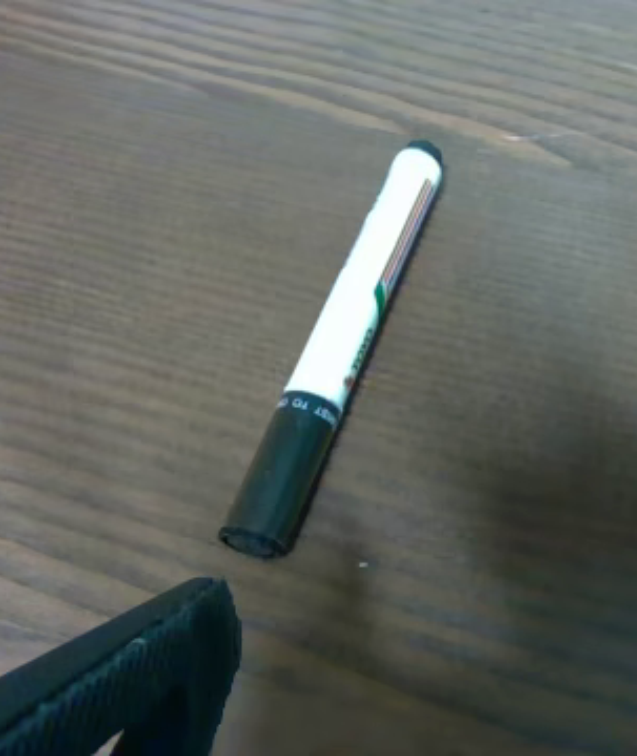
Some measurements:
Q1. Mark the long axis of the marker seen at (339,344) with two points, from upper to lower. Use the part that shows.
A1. (427,142) and (248,554)

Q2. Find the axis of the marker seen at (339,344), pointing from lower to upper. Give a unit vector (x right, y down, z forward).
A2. (0.35, -0.83, 0.45)

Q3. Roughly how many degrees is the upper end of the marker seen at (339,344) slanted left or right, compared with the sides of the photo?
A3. 24 degrees right

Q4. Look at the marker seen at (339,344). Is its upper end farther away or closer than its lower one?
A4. farther away

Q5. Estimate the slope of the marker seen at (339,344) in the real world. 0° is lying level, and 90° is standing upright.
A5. 1 degree

